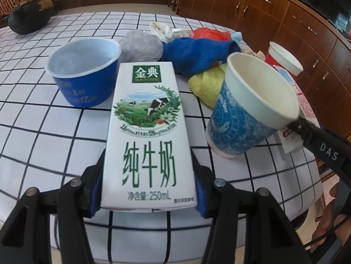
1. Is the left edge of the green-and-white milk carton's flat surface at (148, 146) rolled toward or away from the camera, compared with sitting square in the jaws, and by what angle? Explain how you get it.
Normal (right, down, forward): [0.16, -0.51, -0.84]
Line between the fingertips: [0.98, -0.01, 0.20]
Result: 0 deg.
